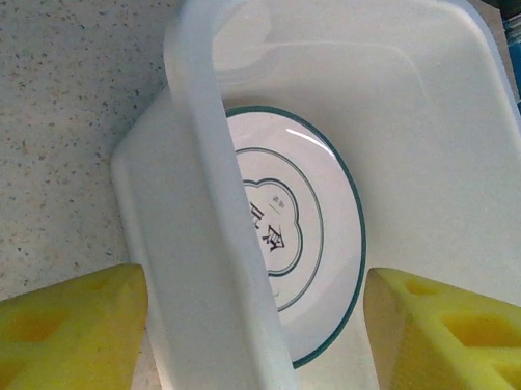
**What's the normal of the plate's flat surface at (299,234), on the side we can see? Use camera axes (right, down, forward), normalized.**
(0.55, -0.10, -0.83)

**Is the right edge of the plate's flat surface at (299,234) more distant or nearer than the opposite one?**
More distant.

